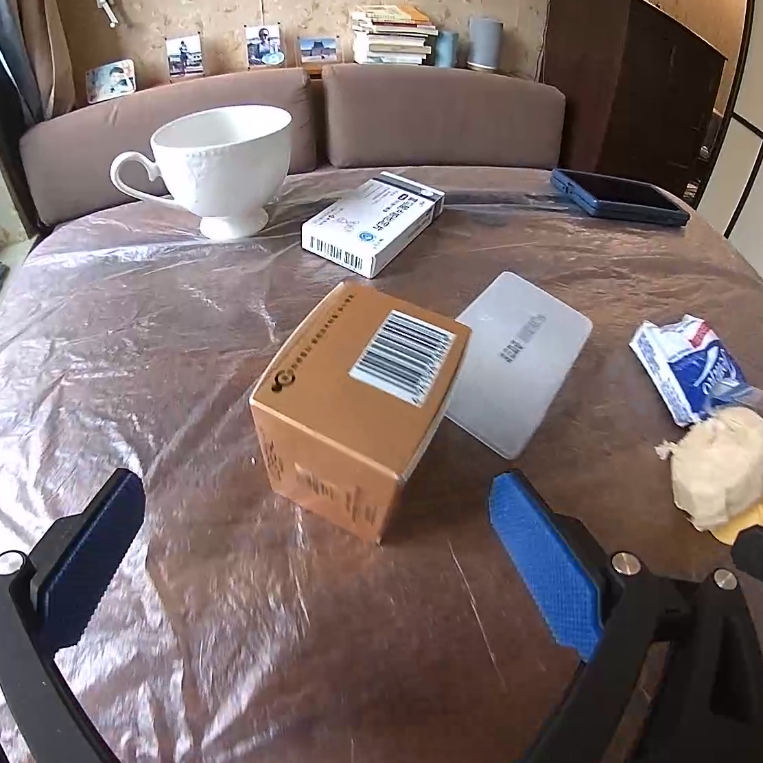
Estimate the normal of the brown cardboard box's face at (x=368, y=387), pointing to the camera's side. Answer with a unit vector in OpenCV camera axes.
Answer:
x=0.11, y=-0.61, z=-0.78
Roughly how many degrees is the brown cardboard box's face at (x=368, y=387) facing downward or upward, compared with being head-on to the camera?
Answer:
37 degrees up.
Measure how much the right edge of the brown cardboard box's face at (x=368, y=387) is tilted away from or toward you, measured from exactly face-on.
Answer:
6 degrees away.
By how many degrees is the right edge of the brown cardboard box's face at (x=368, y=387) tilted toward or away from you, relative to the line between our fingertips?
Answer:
2 degrees toward.
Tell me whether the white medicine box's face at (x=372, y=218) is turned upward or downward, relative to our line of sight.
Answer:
Up.
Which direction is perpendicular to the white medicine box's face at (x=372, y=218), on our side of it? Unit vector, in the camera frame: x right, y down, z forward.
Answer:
x=0.11, y=-0.58, z=-0.81
